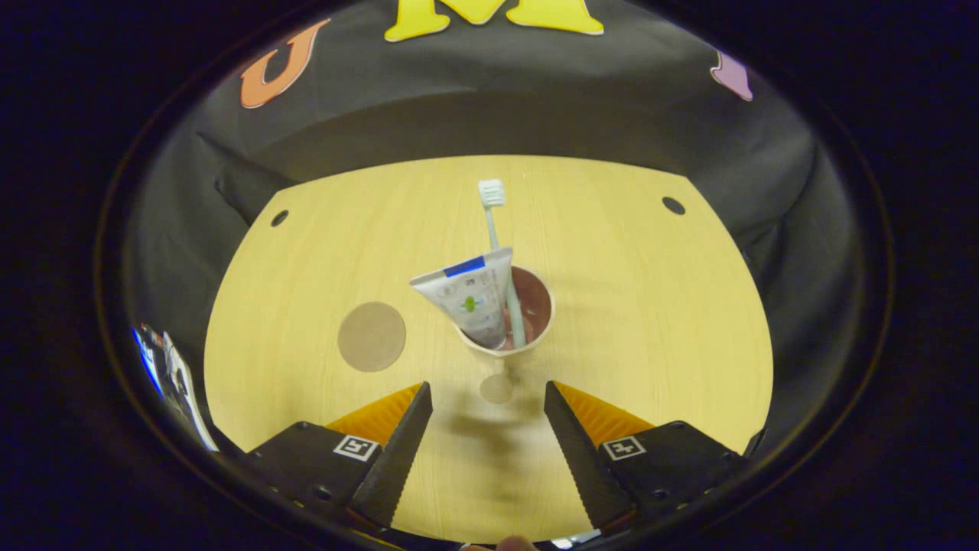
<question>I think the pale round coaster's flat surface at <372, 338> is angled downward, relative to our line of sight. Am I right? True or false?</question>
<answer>False</answer>
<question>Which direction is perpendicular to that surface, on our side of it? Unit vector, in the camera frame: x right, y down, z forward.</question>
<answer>[-0.04, -0.46, -0.89]</answer>
